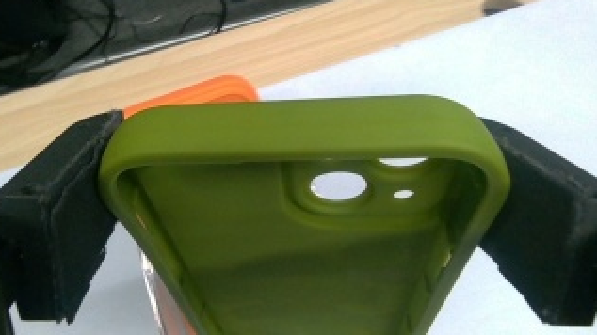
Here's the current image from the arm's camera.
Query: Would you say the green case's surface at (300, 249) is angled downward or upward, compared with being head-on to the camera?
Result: Downward
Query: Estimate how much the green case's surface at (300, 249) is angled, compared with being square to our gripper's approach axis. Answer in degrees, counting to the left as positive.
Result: 3
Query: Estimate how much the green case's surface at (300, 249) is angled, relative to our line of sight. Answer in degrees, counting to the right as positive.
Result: 4
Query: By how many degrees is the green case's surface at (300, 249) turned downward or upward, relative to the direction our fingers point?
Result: 20 degrees downward
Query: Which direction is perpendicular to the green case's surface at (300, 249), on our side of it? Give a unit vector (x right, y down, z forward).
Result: (0.04, 0.71, -0.70)
